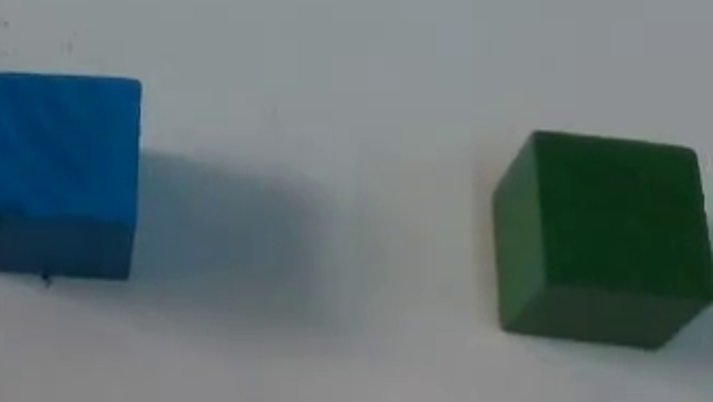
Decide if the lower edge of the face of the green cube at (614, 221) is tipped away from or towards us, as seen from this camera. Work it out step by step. Normal (right, down, forward): x=0.19, y=-0.40, z=-0.90
Result: towards us
